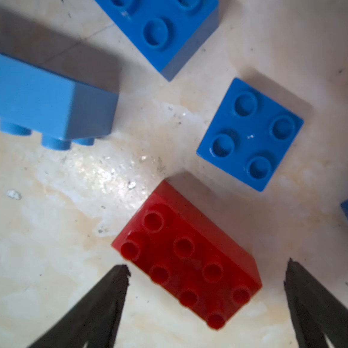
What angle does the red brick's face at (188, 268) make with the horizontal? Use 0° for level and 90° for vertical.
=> 2 deg.
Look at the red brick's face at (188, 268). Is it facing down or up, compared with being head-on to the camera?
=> Down.
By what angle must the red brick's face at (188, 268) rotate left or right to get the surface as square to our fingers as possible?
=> Turn it 1 deg left.
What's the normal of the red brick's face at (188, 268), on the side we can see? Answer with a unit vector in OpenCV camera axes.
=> (-0.13, 0.17, -0.98)
